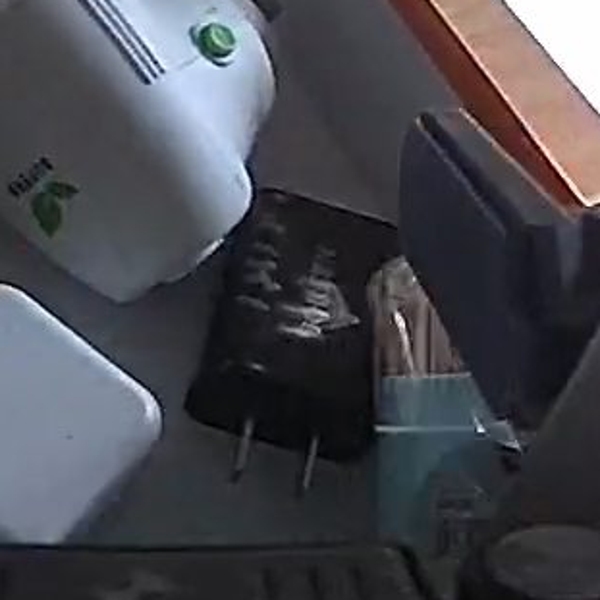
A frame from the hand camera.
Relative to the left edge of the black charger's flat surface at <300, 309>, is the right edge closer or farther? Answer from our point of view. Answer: Farther
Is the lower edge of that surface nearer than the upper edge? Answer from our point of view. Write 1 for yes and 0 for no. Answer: 1
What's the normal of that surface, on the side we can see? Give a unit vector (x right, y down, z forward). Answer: [0.31, -0.49, -0.81]
